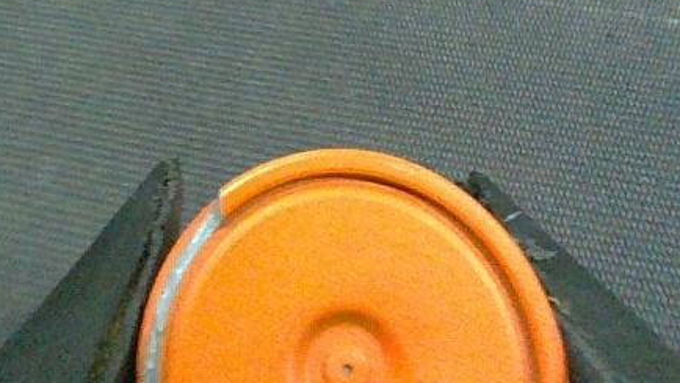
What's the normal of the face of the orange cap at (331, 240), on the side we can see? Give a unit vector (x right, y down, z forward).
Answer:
(0.04, -0.29, -0.96)
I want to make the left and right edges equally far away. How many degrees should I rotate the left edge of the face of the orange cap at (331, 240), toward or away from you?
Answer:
Turn it away from me by 2 degrees.
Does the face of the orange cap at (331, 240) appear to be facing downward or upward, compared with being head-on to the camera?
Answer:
Upward.
